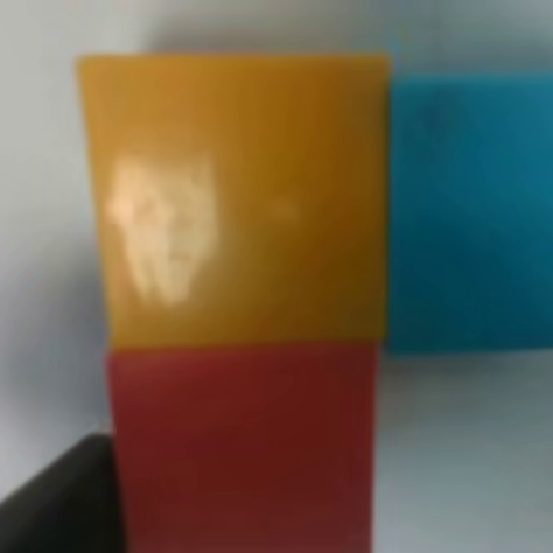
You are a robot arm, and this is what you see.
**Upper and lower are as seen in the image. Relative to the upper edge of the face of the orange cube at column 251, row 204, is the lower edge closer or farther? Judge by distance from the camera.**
Farther

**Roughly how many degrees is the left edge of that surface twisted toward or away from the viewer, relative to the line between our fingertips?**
3° toward the viewer

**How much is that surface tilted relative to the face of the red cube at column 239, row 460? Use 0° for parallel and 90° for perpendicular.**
2°

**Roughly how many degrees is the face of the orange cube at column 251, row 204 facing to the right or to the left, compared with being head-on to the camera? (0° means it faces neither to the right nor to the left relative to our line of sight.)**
2° to the left

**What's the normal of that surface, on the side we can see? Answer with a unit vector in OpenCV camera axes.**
x=0.00, y=0.26, z=-0.97

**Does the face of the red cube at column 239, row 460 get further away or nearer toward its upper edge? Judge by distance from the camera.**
Nearer

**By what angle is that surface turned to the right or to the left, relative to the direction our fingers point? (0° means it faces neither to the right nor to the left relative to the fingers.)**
3° to the right

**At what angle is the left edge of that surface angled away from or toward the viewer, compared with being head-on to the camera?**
3° away from the viewer

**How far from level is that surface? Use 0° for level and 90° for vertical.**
2°

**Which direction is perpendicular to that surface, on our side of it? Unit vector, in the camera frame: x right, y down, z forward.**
x=0.00, y=0.23, z=-0.97

